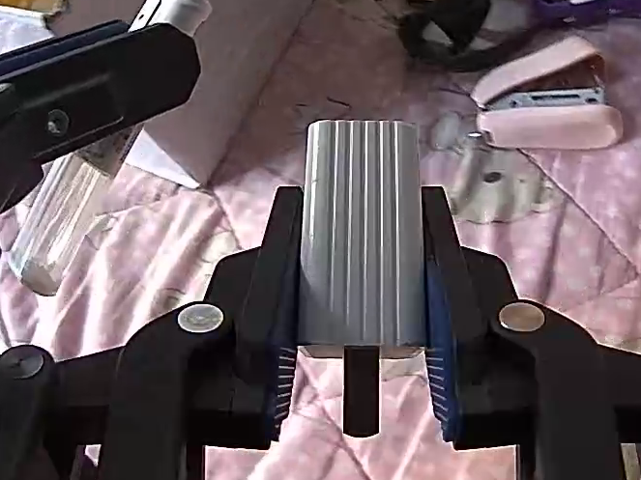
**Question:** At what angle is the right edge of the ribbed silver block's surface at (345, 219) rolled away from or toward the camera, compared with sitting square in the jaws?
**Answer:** 2 deg away from the camera

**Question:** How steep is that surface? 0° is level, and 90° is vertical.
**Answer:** 19 deg

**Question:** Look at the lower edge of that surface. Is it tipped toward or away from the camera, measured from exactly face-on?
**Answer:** toward the camera

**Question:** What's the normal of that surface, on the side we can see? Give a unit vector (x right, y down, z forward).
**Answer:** (-0.01, -0.31, -0.95)

